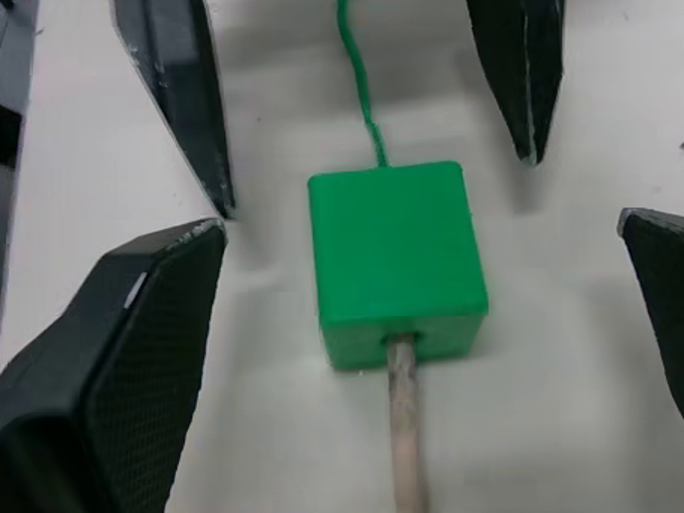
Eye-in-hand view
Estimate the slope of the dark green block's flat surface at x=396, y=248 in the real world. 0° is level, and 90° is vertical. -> 3 degrees
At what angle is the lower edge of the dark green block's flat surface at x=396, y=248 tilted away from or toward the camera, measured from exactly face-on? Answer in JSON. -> {"direction": "toward", "degrees": 24}
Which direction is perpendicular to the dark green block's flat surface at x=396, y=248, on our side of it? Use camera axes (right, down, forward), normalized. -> [-0.06, -0.39, -0.92]
